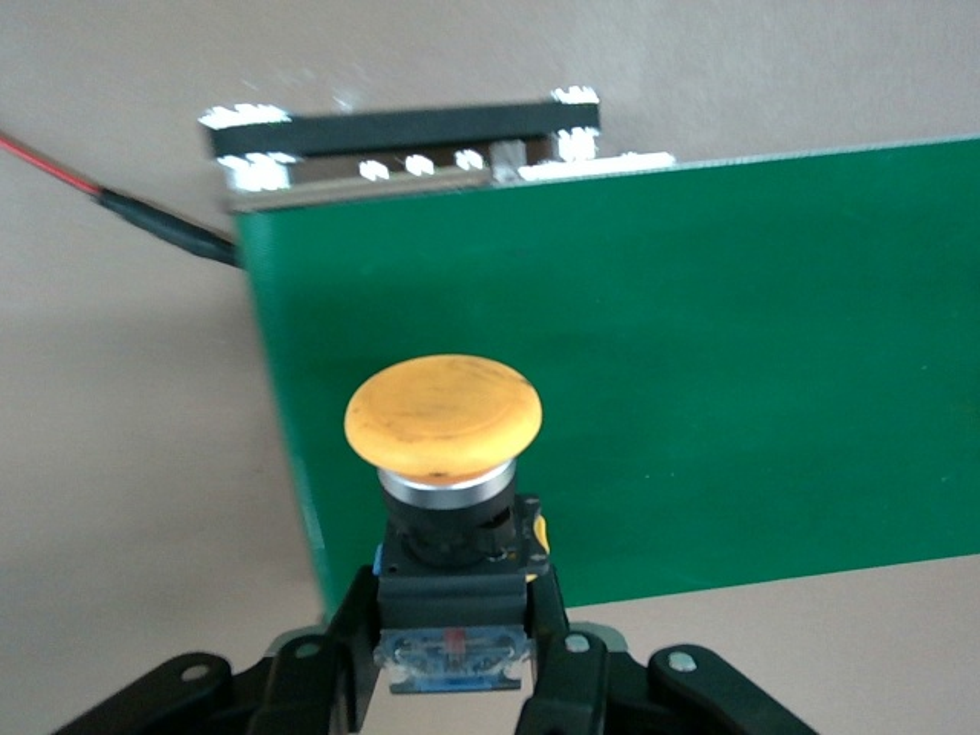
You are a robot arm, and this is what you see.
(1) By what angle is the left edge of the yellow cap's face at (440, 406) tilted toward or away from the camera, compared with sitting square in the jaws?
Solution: toward the camera by 1°
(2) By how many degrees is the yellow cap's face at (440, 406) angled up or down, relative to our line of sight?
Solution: up by 48°
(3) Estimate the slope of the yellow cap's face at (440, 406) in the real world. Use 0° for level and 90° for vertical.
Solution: 68°
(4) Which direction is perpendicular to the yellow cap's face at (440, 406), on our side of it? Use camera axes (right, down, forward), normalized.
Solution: (0.00, -0.78, -0.62)
